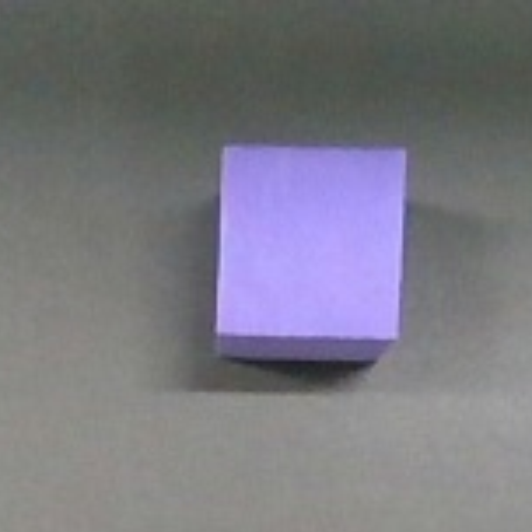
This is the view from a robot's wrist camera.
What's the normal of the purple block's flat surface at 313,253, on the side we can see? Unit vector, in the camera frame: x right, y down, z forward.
(-0.01, -0.22, -0.98)

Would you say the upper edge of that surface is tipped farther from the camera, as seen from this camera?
Yes

